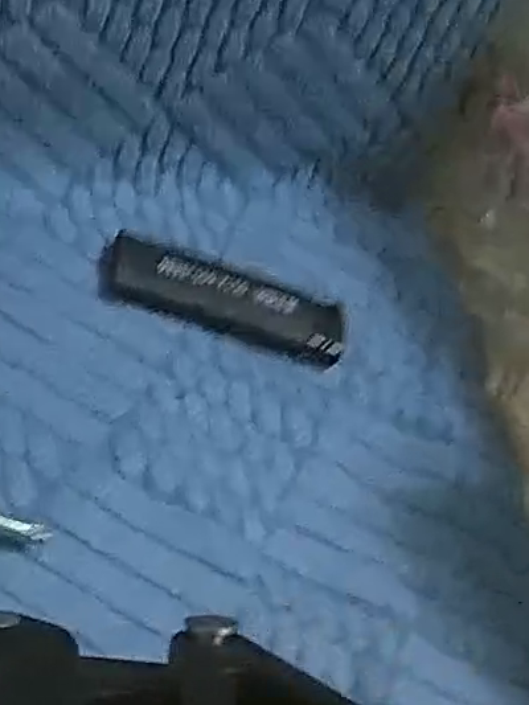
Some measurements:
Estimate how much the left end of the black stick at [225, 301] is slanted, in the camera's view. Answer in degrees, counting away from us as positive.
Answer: -12
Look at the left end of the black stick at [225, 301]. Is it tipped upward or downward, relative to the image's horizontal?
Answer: upward
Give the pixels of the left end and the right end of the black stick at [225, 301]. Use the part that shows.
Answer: [101, 259] and [347, 345]
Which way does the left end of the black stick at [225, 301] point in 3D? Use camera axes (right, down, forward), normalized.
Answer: [-0.92, -0.30, -0.26]
